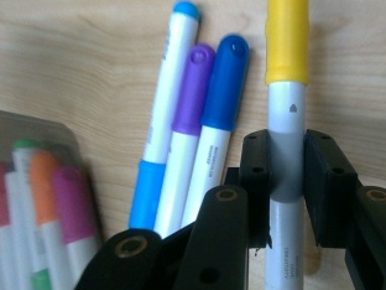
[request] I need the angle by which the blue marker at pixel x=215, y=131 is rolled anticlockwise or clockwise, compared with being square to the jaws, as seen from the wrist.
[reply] 14 deg clockwise
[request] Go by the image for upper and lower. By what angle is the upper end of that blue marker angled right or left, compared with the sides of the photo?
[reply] 14 deg right
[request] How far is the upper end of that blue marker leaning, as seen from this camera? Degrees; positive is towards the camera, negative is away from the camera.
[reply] 3
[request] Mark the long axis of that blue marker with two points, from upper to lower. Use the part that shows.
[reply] x=239, y=35 and x=191, y=227
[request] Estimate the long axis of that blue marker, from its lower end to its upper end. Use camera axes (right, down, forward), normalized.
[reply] x=0.23, y=-0.97, z=-0.11
